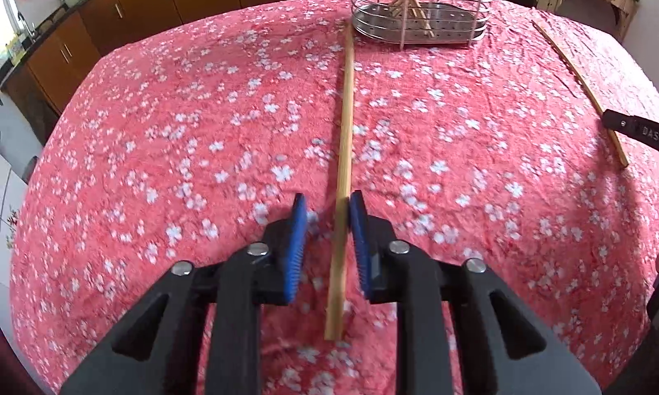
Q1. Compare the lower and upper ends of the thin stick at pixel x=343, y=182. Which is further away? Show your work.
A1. Ends: upper x=350, y=21; lower x=331, y=340
Axis, lower to upper (right, down, forward): [0.08, -0.91, 0.40]
Result: the upper end

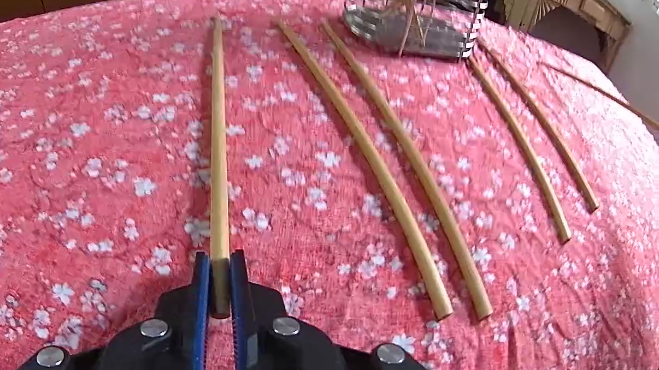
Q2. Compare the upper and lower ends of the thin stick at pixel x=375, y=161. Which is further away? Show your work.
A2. Ends: upper x=279, y=19; lower x=448, y=315
Axis, lower to upper (right, down, forward): [-0.35, -0.77, 0.54]
Result: the upper end

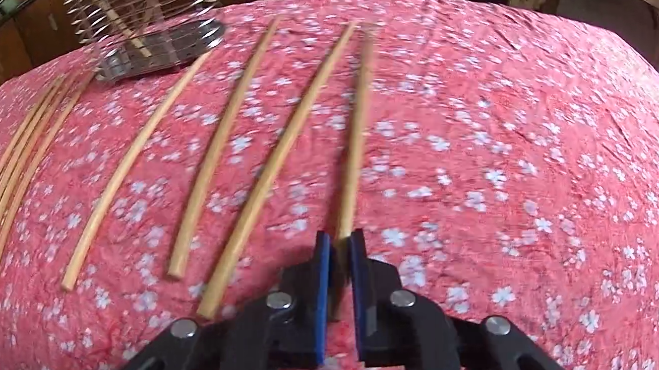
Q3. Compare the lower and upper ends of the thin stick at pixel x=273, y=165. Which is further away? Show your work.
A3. Ends: upper x=354, y=19; lower x=203, y=316
Axis, lower to upper (right, down, forward): [0.27, -0.77, 0.58]
Result: the upper end

